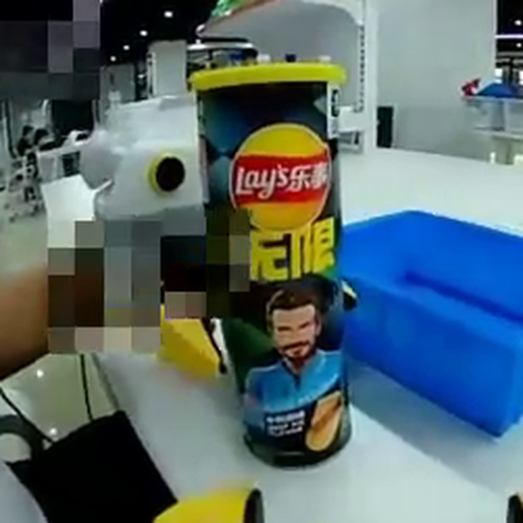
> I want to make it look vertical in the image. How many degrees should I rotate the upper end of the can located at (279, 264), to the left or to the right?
turn it right by 6°
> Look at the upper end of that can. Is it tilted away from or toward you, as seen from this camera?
toward
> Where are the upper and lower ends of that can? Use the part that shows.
(266, 63) and (307, 464)
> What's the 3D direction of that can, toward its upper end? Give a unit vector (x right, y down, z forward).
[-0.11, -0.93, -0.36]
